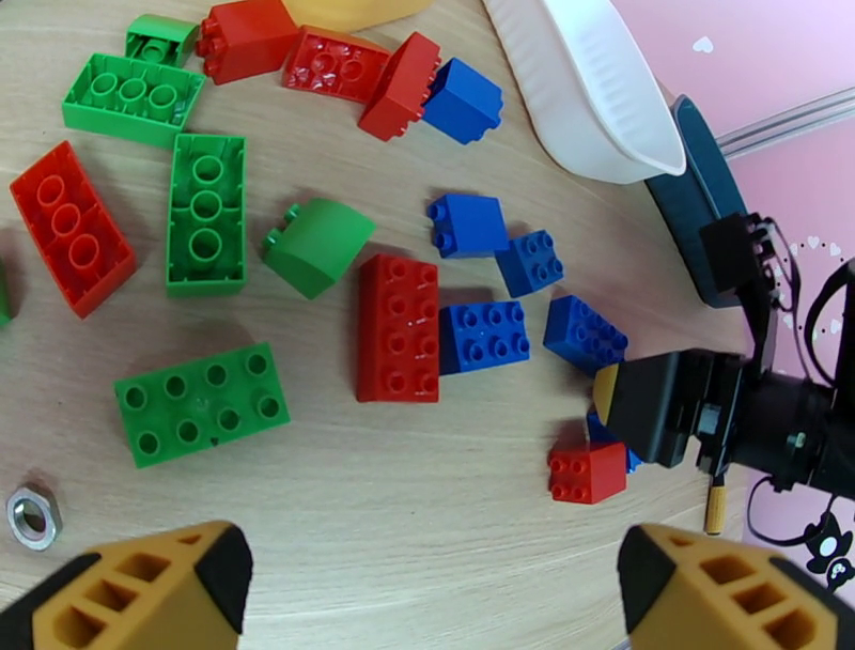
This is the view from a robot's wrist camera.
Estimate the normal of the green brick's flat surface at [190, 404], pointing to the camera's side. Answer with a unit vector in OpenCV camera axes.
[0.56, -0.18, -0.81]
